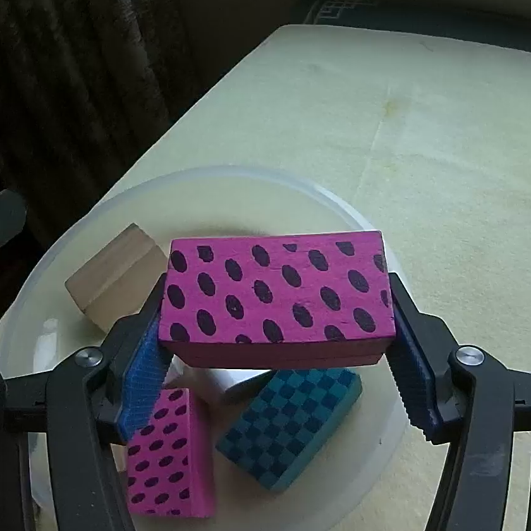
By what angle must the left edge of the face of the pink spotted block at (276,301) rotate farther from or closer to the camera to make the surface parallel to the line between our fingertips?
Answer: turn it 3 degrees closer to the camera
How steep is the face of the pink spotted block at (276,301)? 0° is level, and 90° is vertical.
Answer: 11 degrees
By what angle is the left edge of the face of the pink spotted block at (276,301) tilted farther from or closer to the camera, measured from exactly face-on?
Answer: 4 degrees farther from the camera
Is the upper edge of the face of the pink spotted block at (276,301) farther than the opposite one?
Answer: yes
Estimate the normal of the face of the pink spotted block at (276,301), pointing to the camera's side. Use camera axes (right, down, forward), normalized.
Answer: (-0.08, -0.43, -0.90)
